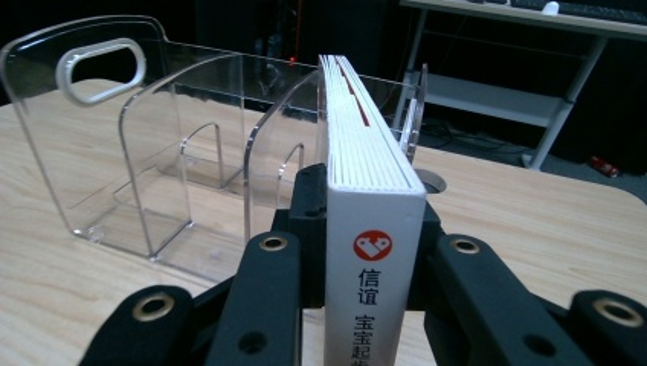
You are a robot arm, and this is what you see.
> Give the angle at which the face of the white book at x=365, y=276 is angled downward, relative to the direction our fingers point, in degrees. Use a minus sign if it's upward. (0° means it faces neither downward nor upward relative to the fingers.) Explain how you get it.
Normal (right, down, forward): x=0.03, y=0.40, z=-0.91
Fingers: x=-0.01, y=-0.31, z=0.95
Result: 6
